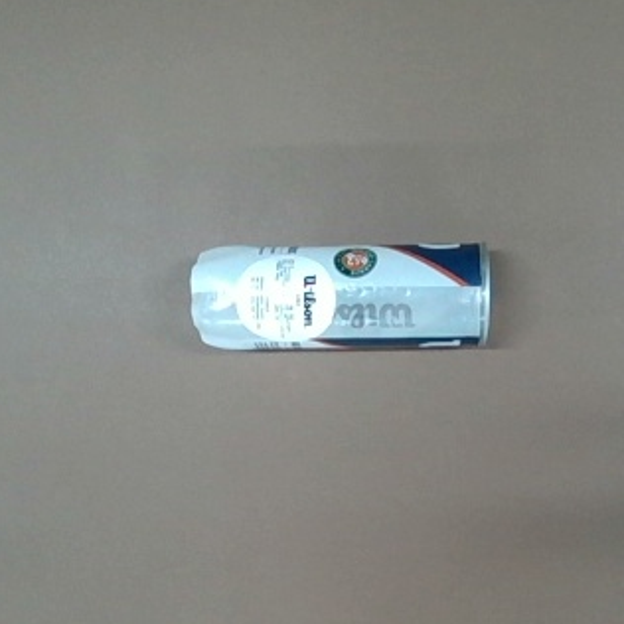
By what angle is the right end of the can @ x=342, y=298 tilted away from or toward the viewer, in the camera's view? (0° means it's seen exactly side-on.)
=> toward by 6 deg
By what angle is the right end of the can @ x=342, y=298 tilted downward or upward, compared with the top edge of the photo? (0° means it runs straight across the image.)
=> 0 deg
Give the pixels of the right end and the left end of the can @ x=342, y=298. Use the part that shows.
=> x=490, y=298 and x=191, y=299
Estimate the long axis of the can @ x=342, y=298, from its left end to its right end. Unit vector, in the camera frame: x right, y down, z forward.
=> x=0.99, y=-0.01, z=-0.14
